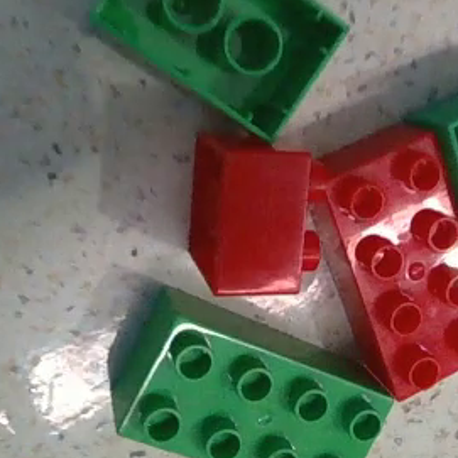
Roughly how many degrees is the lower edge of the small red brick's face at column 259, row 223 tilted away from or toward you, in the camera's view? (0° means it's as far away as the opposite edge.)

away by 14 degrees

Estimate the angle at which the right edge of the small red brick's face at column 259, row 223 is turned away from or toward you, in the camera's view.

away by 15 degrees

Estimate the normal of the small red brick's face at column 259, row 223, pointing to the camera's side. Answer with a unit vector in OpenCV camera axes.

[0.20, 0.24, -0.95]

